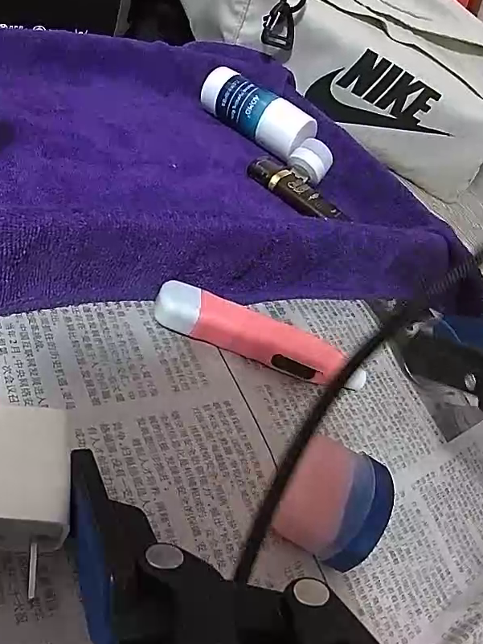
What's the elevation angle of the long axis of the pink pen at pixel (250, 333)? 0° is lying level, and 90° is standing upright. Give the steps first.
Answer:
Ends: left (158, 294); right (340, 374)
Axis, right to left (right, down, forward): x=-0.87, y=-0.36, z=-0.33
Up: x=0.43, y=-0.66, z=-0.61
Result: 4°
